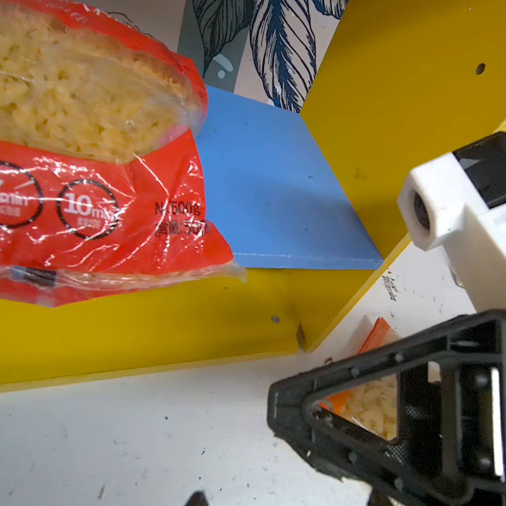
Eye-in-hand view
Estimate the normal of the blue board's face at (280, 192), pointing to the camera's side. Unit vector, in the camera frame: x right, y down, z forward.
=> (0.36, -0.67, -0.65)
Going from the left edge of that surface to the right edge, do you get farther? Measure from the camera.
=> Yes.
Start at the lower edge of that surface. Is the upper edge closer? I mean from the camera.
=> No.
